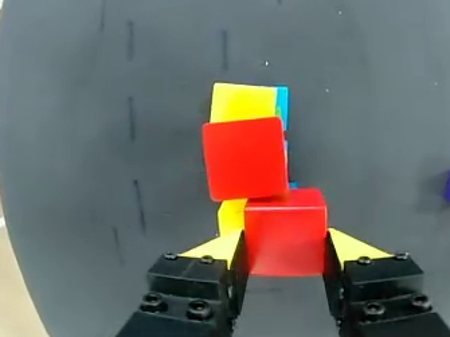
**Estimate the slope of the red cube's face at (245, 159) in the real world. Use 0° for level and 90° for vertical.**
3°

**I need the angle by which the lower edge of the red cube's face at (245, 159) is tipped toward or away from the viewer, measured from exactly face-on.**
Away from the viewer by 7°

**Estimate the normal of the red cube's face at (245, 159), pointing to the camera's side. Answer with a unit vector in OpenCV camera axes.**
x=-0.15, y=0.15, z=-0.98

